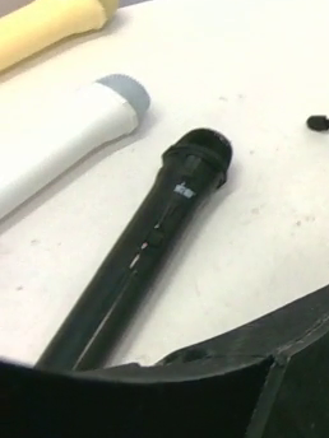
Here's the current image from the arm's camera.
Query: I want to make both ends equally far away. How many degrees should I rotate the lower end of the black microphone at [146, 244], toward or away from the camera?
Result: turn it 28° away from the camera
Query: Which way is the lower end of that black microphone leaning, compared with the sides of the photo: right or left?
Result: left
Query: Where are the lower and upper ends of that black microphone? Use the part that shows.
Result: [62, 374] and [218, 133]
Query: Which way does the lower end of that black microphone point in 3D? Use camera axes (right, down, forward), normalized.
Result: x=-0.41, y=0.77, z=-0.49
